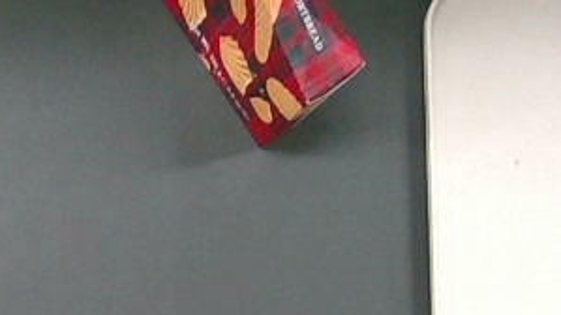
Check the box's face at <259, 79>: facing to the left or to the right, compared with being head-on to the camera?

To the left

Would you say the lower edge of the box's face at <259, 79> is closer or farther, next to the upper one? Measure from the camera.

Farther

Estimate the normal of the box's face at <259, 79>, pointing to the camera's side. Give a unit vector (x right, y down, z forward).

(-0.73, 0.47, -0.50)

